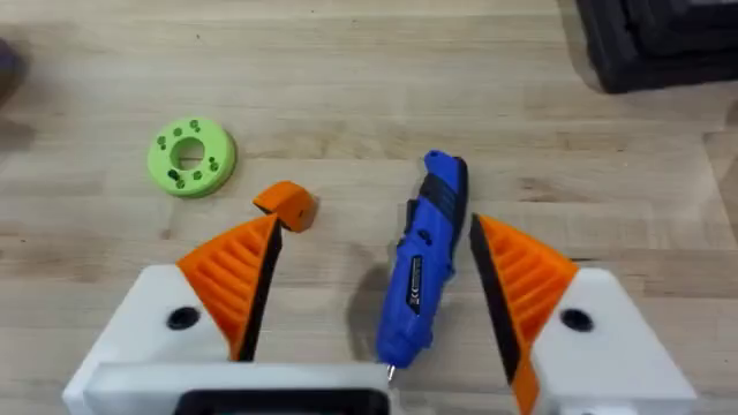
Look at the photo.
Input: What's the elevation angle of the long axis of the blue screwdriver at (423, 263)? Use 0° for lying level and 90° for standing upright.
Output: 3 degrees
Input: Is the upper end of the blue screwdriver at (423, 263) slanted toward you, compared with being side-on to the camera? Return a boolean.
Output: false
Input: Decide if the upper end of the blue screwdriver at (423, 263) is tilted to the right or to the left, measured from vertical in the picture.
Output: right
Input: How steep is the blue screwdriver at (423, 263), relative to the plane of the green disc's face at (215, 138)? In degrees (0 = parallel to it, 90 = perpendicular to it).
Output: 3 degrees
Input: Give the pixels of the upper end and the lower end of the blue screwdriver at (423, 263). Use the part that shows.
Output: (453, 154) and (391, 380)
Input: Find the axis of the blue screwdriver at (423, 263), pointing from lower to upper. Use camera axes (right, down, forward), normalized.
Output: (0.30, -0.91, 0.29)
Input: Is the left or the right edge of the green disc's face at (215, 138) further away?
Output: left
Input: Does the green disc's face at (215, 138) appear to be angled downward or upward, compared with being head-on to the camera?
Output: up
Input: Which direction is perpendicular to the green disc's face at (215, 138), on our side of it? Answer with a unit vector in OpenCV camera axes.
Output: (-0.07, -0.27, -0.96)
